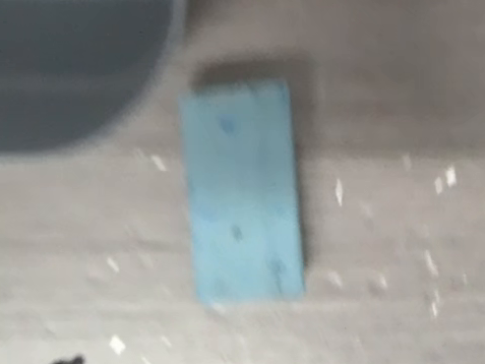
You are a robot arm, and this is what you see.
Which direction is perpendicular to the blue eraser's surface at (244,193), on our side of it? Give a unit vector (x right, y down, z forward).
x=-0.13, y=0.20, z=-0.97

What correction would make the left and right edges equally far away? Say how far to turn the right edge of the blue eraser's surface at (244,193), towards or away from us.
Turn it away from us by 7 deg.

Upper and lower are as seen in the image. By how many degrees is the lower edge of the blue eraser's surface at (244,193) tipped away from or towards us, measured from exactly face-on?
Away from us by 12 deg.

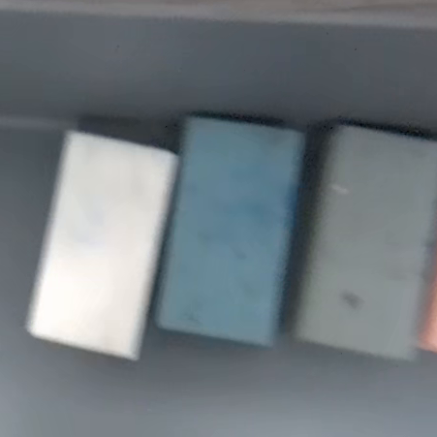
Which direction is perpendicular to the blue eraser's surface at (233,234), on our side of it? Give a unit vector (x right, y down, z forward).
x=0.20, y=-0.12, z=-0.97

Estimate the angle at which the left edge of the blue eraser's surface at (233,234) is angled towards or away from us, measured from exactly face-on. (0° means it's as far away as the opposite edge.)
Towards us by 13 deg.

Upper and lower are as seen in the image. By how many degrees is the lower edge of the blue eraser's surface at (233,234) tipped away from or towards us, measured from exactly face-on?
Towards us by 6 deg.

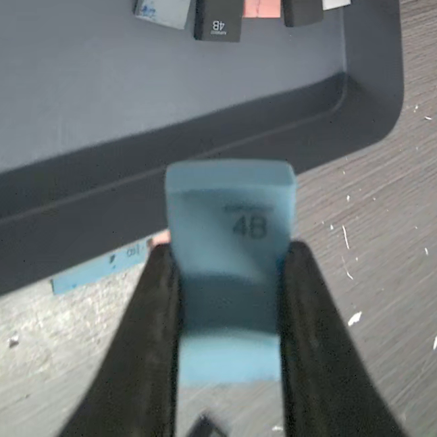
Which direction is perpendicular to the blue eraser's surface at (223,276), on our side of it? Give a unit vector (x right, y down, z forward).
x=0.03, y=0.57, z=-0.82

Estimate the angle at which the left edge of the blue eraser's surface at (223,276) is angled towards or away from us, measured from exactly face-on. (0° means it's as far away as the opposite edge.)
Towards us by 3 deg.

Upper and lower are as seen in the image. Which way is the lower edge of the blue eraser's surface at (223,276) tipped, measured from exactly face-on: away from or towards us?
Away from us.

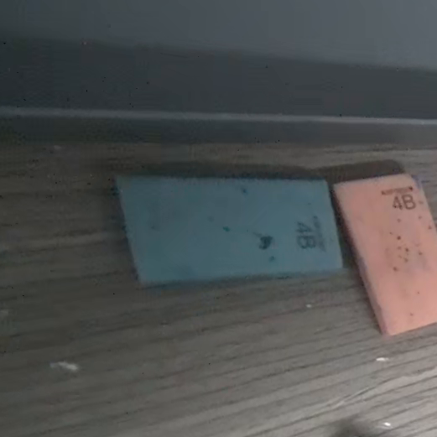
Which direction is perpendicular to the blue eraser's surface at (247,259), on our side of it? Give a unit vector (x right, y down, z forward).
x=0.01, y=-0.17, z=-0.99

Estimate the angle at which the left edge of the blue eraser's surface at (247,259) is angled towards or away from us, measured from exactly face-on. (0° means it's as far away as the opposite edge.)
Towards us by 2 deg.

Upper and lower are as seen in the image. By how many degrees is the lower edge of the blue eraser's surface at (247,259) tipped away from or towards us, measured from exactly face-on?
Towards us by 7 deg.

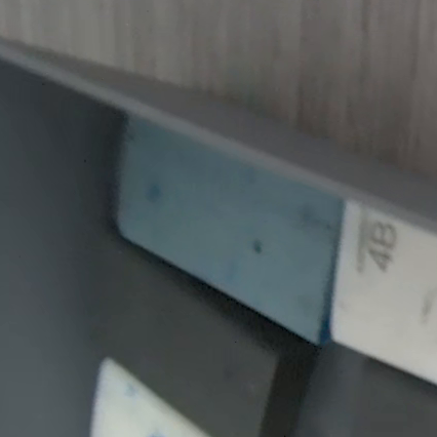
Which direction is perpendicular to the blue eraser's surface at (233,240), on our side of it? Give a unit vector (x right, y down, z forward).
x=-0.74, y=0.13, z=-0.66

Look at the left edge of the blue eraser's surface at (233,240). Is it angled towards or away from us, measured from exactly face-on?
Away from us.

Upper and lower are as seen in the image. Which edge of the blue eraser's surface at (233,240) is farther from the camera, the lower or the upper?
The lower edge.

